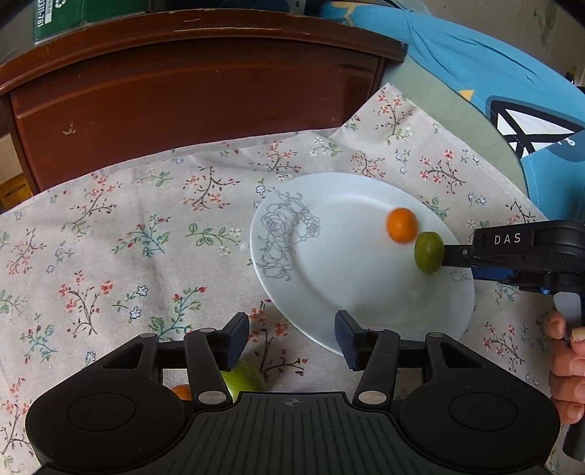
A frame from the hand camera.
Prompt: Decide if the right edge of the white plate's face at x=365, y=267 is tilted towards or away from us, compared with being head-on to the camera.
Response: away from us

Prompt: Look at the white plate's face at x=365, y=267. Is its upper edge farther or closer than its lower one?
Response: farther

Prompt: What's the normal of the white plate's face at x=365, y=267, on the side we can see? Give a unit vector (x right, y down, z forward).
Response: [0.15, -0.67, -0.73]

